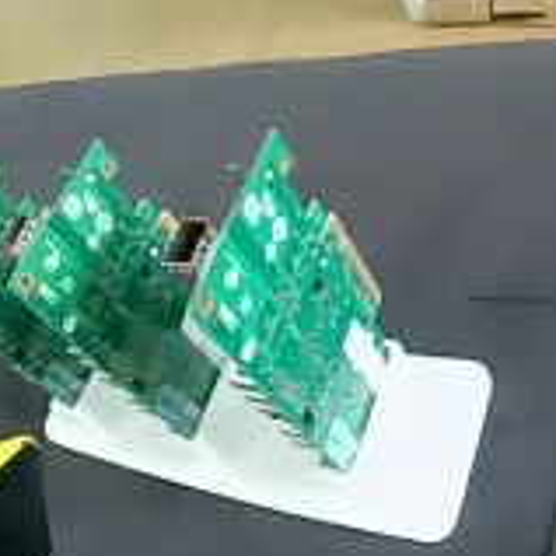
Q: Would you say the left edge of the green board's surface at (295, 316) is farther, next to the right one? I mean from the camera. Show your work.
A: Normal (right, down, forward): [0.84, 0.05, -0.54]
Result: No
